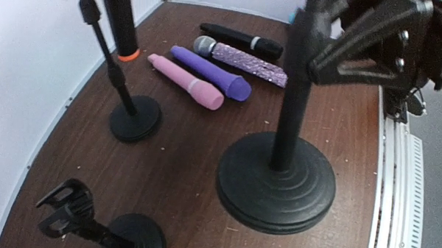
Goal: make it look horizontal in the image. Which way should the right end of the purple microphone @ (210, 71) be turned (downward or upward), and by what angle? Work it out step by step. Ends: right (248, 96); left (171, 48)
Result: turn it up by 32 deg
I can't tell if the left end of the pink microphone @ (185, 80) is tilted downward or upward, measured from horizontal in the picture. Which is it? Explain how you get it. Ends: left (149, 55); right (221, 105)
Result: up
